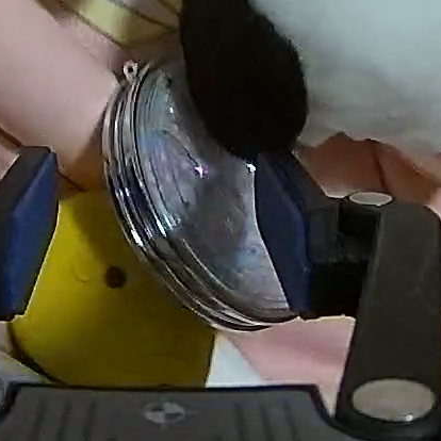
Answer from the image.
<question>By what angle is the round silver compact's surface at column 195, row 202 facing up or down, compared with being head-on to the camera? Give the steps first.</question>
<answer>Normal (right, down, forward): [0.48, -0.05, -0.87]
Result: 4 deg up</answer>
